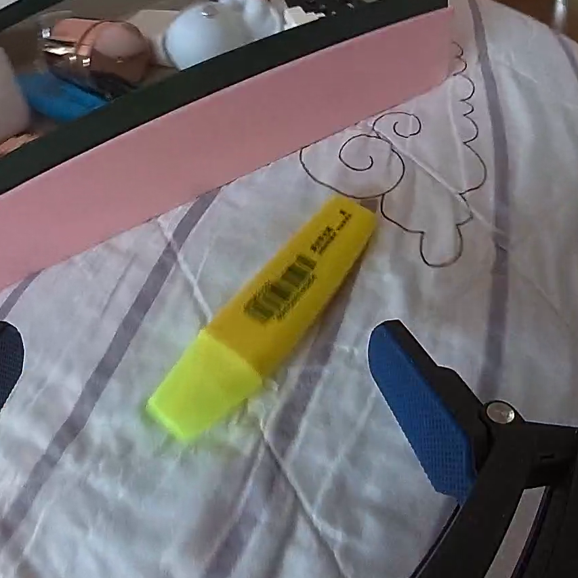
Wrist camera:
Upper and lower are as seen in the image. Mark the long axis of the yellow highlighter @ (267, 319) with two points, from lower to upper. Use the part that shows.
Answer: (163, 427) and (361, 203)
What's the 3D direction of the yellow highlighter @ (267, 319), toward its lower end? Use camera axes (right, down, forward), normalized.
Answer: x=-0.59, y=0.70, z=-0.40
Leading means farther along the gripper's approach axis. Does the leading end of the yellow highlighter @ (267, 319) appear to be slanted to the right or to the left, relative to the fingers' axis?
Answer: to the right
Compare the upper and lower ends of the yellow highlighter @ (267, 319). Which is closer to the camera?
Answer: the lower end
